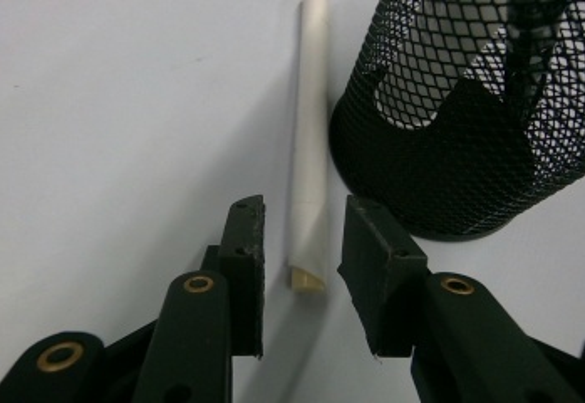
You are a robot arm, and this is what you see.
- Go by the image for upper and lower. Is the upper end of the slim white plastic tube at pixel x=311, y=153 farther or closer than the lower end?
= farther
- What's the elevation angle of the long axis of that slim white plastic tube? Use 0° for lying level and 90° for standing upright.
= 2°
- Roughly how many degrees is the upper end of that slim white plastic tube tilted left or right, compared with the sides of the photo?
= 2° right
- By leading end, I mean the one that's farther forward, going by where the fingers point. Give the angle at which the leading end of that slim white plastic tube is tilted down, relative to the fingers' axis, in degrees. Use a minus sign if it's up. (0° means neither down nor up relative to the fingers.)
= -46
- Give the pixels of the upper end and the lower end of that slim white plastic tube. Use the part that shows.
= x=316, y=0 and x=307, y=291
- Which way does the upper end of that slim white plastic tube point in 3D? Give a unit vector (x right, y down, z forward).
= x=0.05, y=-0.89, z=0.44
